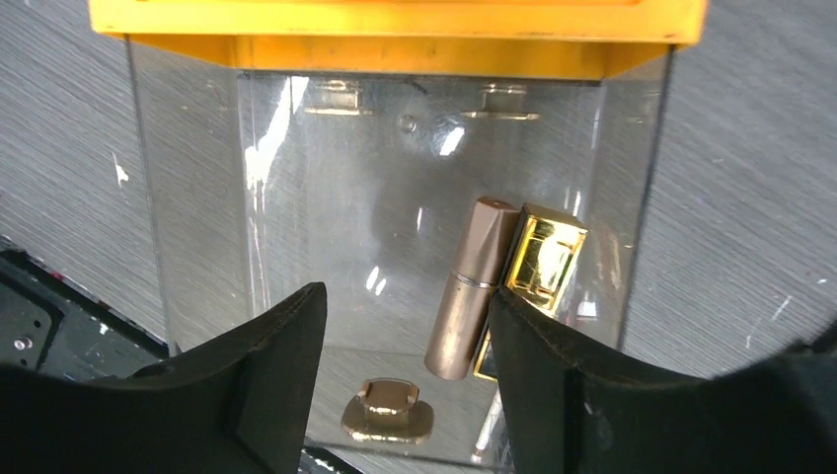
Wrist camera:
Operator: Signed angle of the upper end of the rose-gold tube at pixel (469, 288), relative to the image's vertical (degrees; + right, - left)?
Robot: 18
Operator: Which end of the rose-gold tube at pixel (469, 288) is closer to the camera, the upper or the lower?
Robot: The upper end
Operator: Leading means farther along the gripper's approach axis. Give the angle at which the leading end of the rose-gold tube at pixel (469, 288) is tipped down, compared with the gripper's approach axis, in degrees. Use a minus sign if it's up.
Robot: -58
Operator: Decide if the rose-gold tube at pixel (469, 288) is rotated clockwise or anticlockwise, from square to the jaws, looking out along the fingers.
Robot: Clockwise
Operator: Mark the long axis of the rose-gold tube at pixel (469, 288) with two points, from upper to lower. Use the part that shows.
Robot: (498, 200) and (440, 377)
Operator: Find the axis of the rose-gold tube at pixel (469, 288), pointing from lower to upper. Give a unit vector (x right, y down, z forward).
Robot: x=0.25, y=-0.93, z=-0.28
